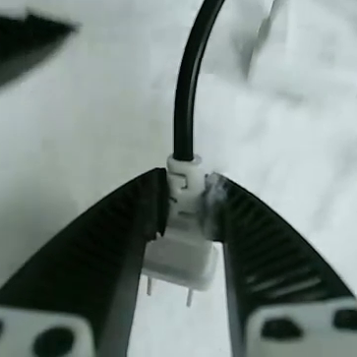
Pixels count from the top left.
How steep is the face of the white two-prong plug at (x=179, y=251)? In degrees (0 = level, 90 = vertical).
40°.
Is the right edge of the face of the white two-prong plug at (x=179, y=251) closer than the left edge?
Yep.
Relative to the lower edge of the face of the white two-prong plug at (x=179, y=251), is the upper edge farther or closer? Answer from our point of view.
Closer.
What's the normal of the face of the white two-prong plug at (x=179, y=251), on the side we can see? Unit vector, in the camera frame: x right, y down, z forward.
[-0.18, 0.36, -0.92]
